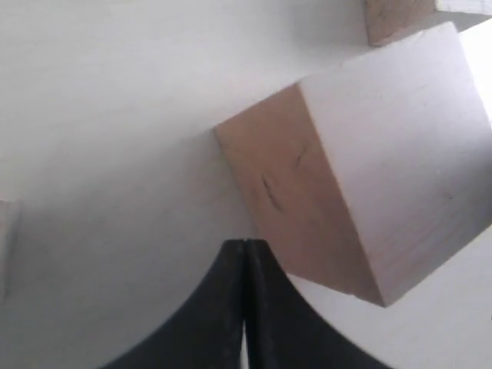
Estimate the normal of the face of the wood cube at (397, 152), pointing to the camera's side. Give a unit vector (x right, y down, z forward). (0.40, -0.06, -0.92)
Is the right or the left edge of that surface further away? right
